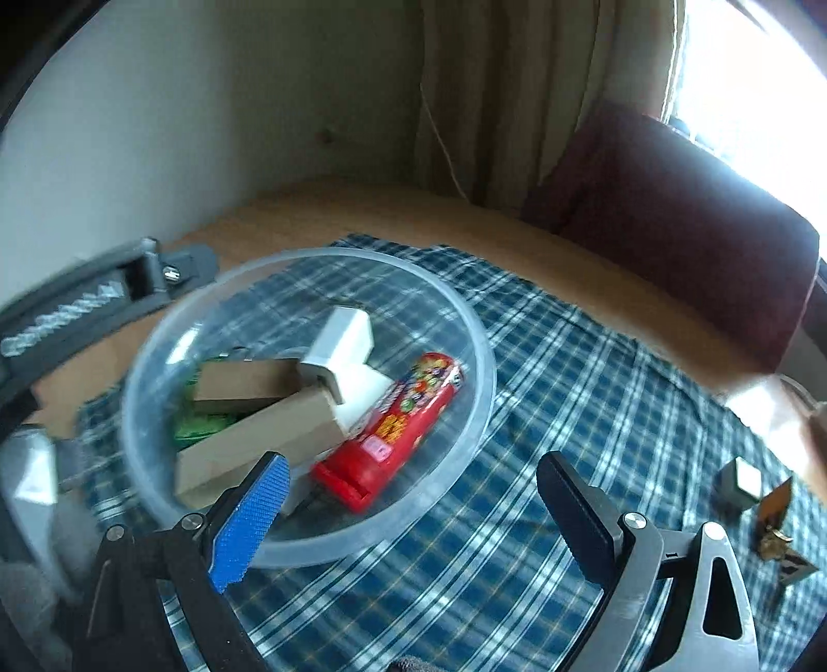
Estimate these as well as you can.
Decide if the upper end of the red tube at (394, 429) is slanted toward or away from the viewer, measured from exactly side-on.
away
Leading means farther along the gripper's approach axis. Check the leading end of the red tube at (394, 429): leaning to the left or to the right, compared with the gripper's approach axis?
right
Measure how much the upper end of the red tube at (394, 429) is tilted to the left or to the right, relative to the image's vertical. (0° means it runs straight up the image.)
right by 39°
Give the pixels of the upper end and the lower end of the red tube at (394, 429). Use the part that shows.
(450, 357) and (337, 499)
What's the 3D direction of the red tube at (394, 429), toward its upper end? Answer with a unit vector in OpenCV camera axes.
x=0.55, y=-0.58, z=0.61
